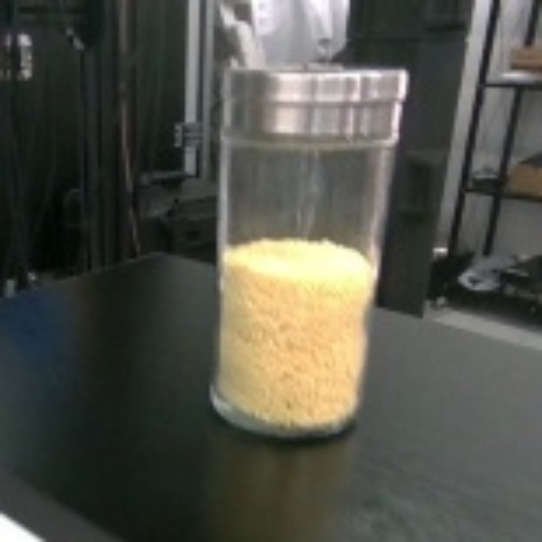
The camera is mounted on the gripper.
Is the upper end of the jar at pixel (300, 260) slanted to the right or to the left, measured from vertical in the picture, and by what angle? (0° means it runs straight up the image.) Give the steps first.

Ends: upper (315, 68); lower (287, 436)
Result: right by 4 degrees

